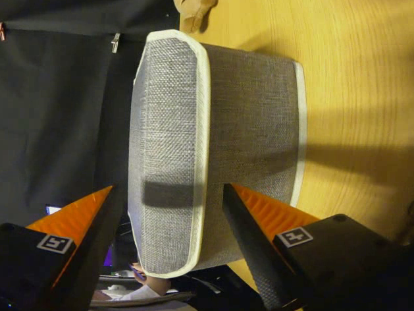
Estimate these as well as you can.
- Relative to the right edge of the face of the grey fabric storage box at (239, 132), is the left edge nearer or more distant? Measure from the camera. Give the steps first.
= Normal (right, down, forward): (0.49, 0.14, -0.86)
Result: Nearer
